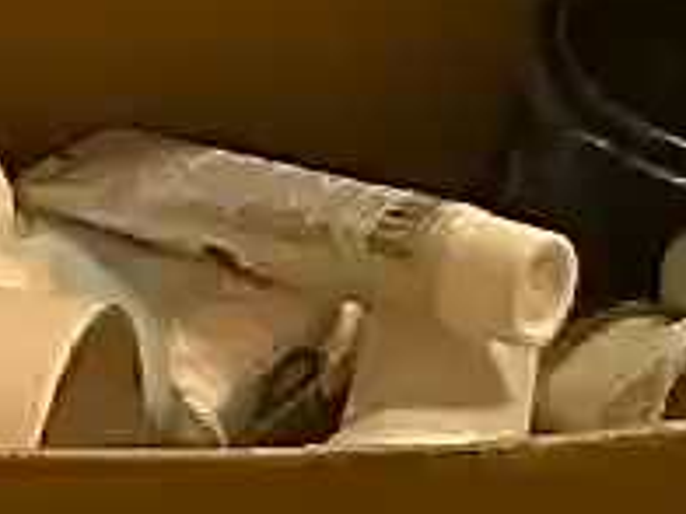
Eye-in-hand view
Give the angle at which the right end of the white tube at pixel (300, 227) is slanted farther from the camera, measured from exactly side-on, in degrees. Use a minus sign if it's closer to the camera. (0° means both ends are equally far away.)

-37

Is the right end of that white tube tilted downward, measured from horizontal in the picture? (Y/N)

Y

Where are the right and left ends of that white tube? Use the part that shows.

(575, 296) and (25, 156)

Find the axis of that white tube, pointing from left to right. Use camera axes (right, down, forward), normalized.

x=0.79, y=0.21, z=-0.58

